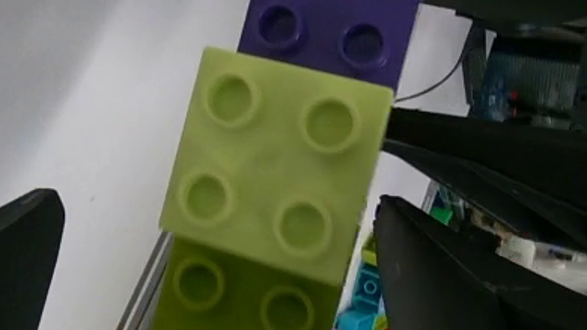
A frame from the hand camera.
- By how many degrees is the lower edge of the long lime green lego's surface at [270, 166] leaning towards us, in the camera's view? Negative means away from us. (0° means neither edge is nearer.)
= -2
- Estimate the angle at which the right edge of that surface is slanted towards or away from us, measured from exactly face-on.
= Towards us by 6 degrees.
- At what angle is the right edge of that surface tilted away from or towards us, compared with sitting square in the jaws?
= Towards us by 9 degrees.
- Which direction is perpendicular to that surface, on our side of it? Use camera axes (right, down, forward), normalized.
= [-0.06, 0.03, -1.00]
